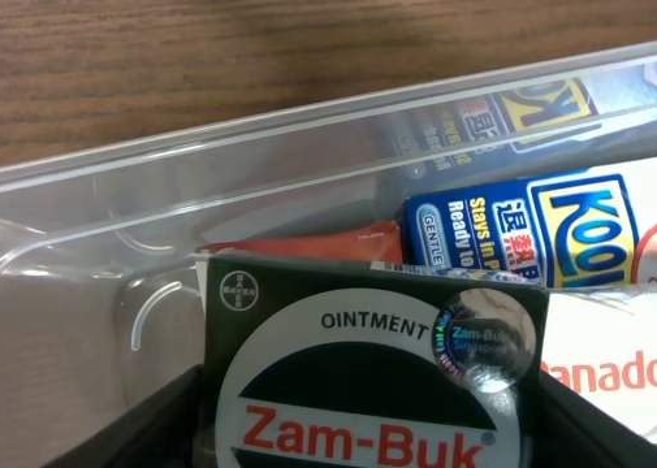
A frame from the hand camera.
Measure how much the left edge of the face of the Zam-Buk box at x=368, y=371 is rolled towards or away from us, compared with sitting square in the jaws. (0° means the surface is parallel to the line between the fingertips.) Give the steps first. Normal (right, down, forward): (-0.14, 0.00, -0.99)
Line between the fingertips: (1.00, 0.01, -0.06)
Result: 5° away.
